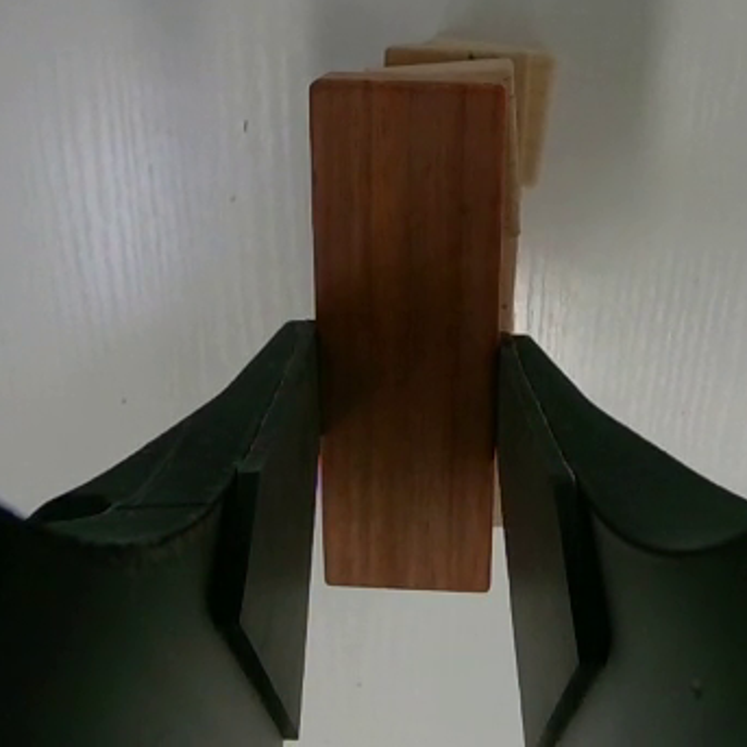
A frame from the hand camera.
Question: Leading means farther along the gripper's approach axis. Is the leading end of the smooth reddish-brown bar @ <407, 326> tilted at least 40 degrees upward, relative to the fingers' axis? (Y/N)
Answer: Y

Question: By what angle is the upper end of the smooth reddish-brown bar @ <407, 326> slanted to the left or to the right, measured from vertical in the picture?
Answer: 1 degree to the left

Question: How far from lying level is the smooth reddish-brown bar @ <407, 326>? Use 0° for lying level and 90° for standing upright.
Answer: 1 degree

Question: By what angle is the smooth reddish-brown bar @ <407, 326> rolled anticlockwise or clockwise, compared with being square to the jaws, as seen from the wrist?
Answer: 1 degree anticlockwise

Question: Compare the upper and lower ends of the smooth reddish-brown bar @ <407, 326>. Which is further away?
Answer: The lower end

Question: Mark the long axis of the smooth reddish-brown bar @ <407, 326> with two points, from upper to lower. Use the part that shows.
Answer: <401, 74> and <413, 592>

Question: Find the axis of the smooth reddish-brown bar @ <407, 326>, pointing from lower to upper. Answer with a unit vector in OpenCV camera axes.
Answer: [-0.04, -0.91, -0.41]

